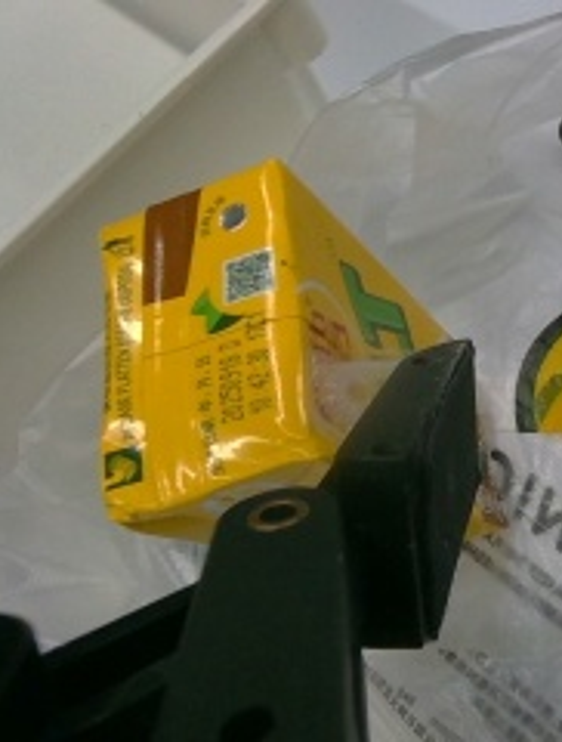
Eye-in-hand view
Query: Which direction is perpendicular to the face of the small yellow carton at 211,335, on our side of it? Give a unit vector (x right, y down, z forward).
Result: [-0.54, -0.35, -0.77]
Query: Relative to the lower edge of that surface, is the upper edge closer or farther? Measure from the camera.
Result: farther
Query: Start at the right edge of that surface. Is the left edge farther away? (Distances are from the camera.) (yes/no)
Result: yes
